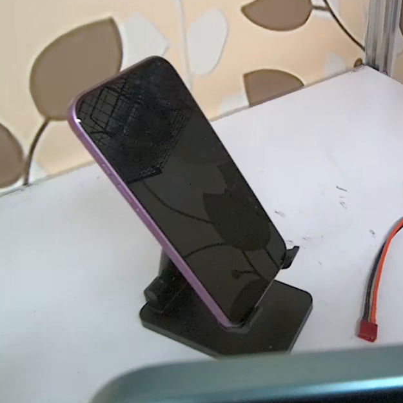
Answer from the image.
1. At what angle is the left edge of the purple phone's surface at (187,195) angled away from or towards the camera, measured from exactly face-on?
Towards by 35°
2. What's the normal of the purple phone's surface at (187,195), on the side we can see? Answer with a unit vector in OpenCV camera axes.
x=0.59, y=-0.20, z=-0.78
